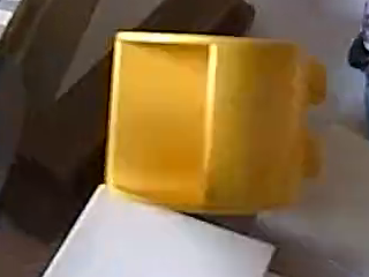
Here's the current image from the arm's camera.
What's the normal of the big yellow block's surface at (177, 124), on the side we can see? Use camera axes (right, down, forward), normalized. x=-0.22, y=0.20, z=-0.95
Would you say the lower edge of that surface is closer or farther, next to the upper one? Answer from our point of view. farther
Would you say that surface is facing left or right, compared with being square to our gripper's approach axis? left
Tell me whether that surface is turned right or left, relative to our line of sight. left
